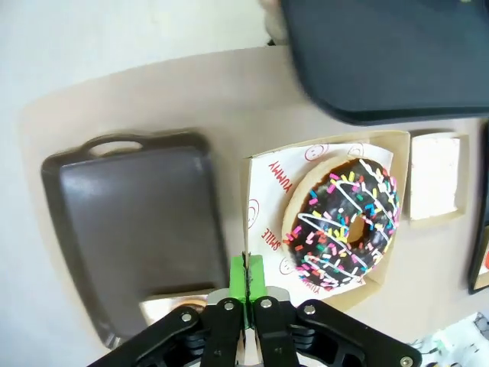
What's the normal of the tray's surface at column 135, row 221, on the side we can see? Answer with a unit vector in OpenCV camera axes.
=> [0.00, 0.22, -0.98]
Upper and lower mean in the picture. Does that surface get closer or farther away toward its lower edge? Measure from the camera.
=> Farther away
